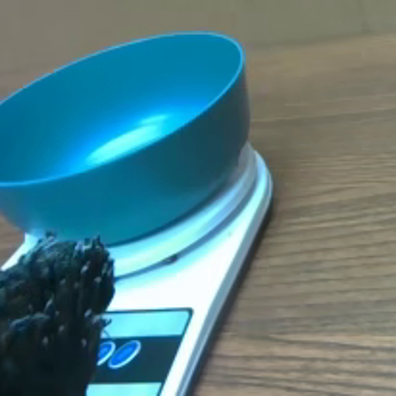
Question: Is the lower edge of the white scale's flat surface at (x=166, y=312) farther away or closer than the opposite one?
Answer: closer

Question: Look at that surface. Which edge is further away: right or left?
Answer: left

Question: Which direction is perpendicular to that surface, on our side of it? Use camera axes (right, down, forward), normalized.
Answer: x=-0.35, y=-0.72, z=-0.60

